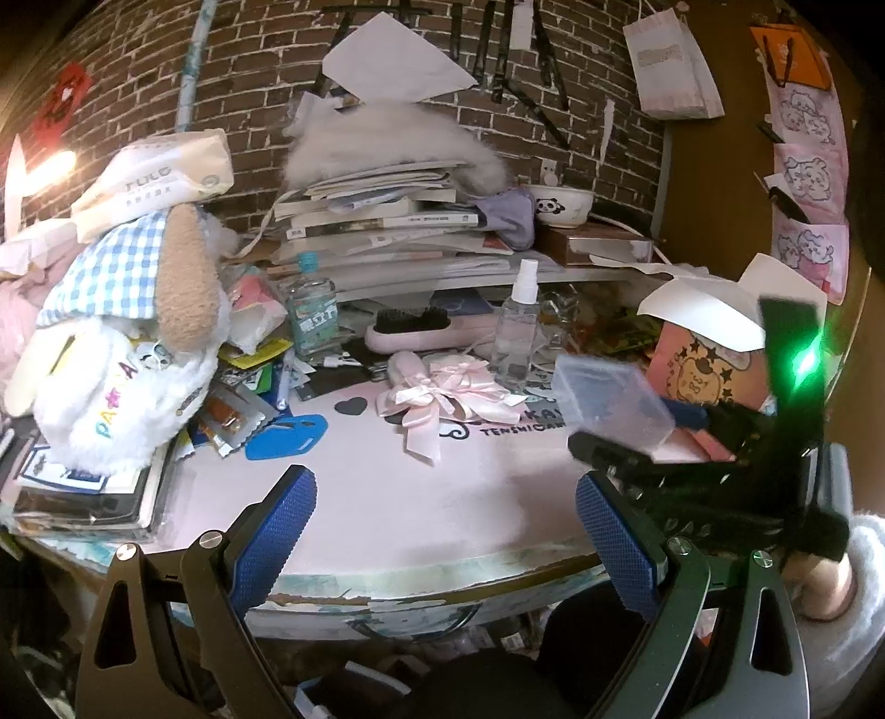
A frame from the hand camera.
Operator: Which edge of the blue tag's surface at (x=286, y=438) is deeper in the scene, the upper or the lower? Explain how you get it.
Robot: Normal (right, down, forward): x=0.12, y=-0.86, z=-0.50
Result: upper
